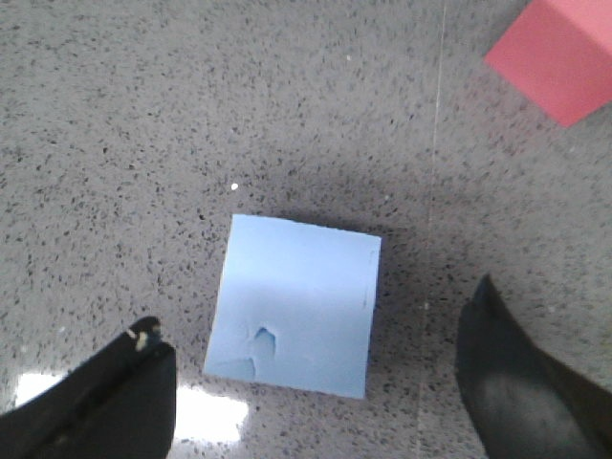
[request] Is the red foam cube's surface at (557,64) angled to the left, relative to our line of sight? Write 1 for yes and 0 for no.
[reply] 1
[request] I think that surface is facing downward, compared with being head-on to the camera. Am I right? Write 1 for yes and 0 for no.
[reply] 1
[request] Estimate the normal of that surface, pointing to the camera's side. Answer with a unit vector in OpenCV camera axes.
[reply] (-0.67, 0.72, -0.18)
